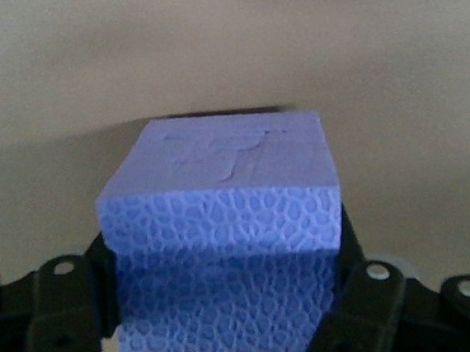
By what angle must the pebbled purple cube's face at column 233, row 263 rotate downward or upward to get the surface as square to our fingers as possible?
turn it 6 degrees up
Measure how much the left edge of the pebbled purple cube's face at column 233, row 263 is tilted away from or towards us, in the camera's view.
3 degrees away
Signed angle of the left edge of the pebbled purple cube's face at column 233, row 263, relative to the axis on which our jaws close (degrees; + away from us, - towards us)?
0
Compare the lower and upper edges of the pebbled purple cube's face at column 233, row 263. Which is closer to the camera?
upper
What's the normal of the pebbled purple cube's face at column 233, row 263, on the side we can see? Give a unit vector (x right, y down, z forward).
(-0.05, 0.43, -0.90)
